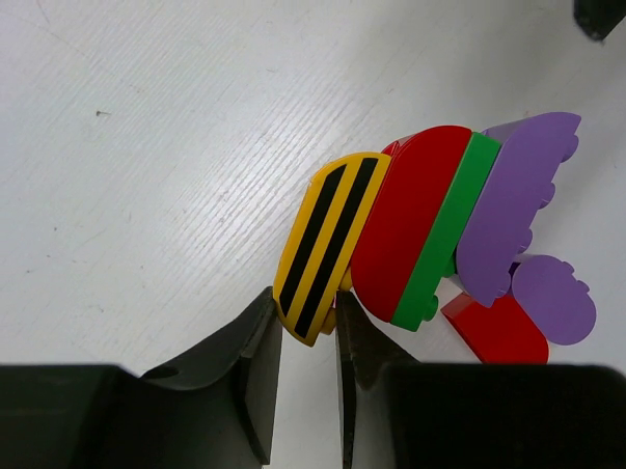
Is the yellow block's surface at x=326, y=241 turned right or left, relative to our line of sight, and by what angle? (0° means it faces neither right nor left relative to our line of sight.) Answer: right by 2°
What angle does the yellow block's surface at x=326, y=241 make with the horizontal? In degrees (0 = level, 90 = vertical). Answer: 10°
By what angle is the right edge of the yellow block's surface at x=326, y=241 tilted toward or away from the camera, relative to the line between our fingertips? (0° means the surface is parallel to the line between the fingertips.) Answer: away by 2°
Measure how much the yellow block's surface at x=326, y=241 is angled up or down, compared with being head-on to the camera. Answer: down by 9°
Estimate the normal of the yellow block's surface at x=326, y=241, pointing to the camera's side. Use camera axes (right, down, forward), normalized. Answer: x=0.00, y=0.15, z=-0.99
